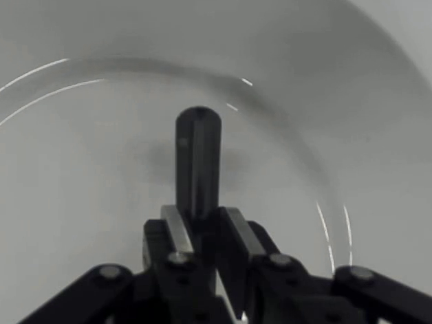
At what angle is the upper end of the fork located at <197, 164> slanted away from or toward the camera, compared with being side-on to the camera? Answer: 6° toward the camera
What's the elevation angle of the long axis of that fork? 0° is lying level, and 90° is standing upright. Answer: 4°
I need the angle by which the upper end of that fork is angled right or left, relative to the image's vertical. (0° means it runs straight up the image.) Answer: 2° right
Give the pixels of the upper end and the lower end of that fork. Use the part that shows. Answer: <199, 106> and <195, 222>
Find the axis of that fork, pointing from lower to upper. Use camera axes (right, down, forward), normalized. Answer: x=0.04, y=-0.99, z=-0.10
